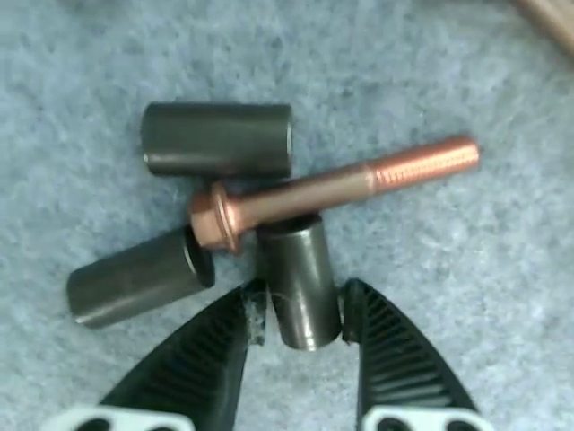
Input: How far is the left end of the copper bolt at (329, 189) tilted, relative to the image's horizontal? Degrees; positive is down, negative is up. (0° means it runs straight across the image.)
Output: 16
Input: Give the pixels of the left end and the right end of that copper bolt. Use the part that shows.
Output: (192, 227) and (477, 147)
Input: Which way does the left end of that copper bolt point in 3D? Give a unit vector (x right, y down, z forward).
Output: x=-0.96, y=0.27, z=-0.03
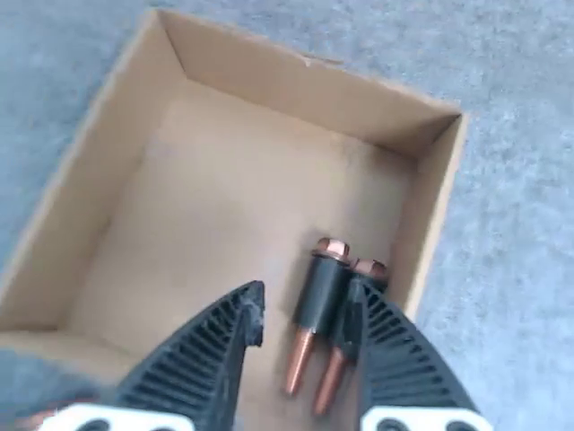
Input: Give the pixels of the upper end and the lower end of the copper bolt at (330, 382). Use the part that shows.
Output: (342, 349) and (317, 415)
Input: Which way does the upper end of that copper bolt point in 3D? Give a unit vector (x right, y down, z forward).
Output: x=0.37, y=-0.92, z=0.11
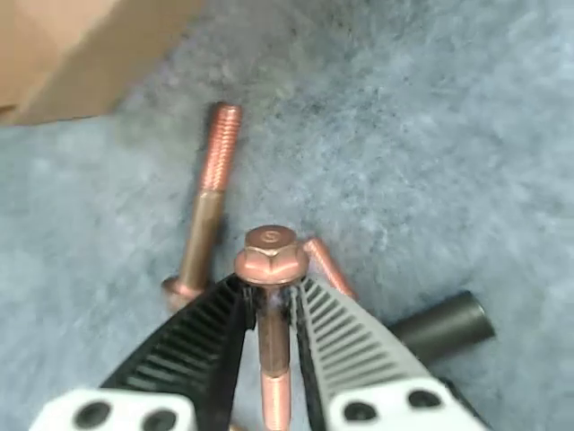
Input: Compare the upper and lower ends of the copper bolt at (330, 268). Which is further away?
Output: the lower end
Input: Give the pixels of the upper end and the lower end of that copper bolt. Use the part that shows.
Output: (309, 238) and (351, 299)
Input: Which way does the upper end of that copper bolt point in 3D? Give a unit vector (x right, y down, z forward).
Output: x=-0.56, y=-0.81, z=-0.20
